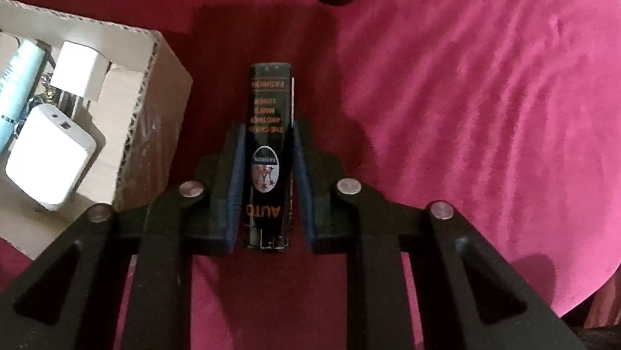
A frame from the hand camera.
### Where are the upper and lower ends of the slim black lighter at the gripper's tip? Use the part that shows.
272,62 and 266,250

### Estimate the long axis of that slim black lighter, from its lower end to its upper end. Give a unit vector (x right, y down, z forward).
[0.01, -1.00, -0.06]

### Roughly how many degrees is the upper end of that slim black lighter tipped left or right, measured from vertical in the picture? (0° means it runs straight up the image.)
2° right

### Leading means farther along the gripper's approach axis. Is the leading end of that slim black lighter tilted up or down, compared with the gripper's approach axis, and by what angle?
55° up

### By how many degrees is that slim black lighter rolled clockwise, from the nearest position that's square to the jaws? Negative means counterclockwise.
2

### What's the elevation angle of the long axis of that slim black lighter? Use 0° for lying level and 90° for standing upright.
1°

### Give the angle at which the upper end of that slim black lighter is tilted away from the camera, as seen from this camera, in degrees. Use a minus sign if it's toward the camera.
0

